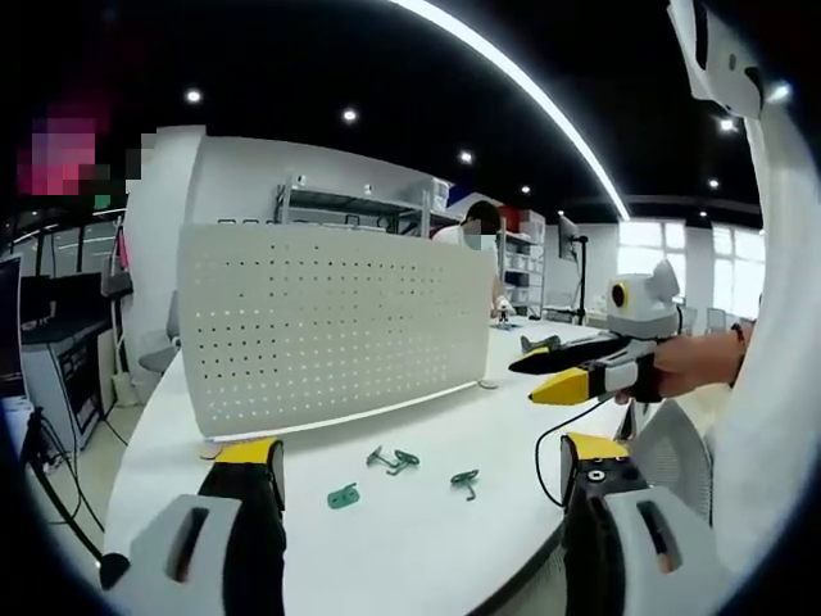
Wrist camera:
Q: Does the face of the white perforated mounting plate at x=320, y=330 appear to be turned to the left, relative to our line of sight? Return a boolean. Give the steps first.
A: Normal (right, down, forward): [0.58, 0.12, -0.81]
Result: false
